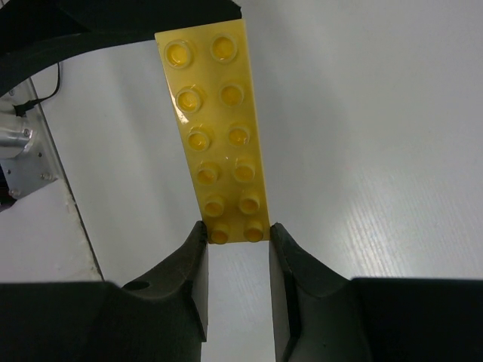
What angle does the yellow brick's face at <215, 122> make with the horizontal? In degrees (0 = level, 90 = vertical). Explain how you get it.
Normal (right, down, forward): x=-0.02, y=0.45, z=-0.89
Up: x=-0.28, y=0.04, z=-0.96
Result: 28 deg
